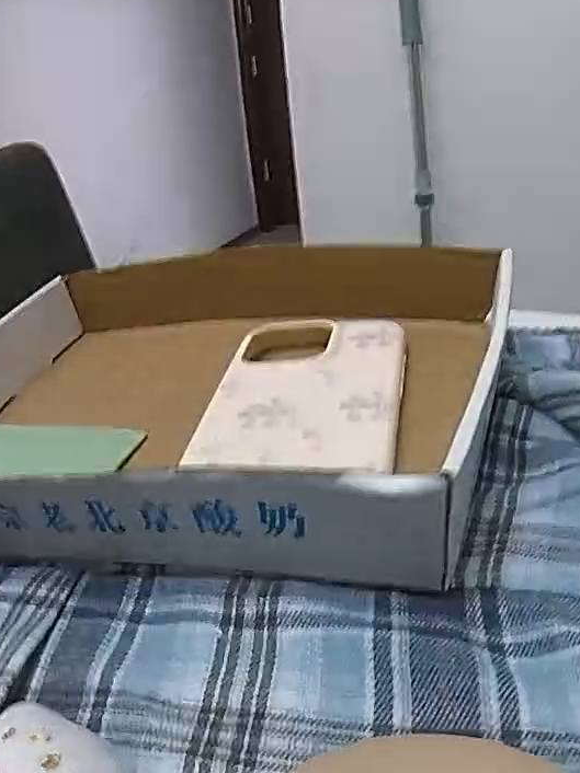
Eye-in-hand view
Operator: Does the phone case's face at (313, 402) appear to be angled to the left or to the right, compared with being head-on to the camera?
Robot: Left.
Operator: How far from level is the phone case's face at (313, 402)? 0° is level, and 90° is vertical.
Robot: 4°.
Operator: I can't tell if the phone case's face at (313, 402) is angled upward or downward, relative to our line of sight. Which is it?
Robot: Up.
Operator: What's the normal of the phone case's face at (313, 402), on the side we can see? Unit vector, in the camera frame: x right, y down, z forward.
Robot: [-0.14, -0.87, -0.48]
